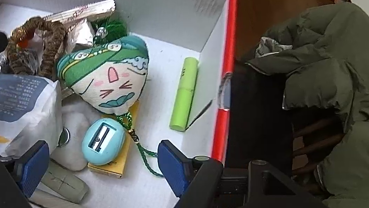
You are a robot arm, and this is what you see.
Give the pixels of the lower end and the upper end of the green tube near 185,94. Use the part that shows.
177,130 and 192,57
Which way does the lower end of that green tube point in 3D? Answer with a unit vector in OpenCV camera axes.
(-0.19, 0.91, -0.37)
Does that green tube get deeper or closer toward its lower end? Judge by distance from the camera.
Closer
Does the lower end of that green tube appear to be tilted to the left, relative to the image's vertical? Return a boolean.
True
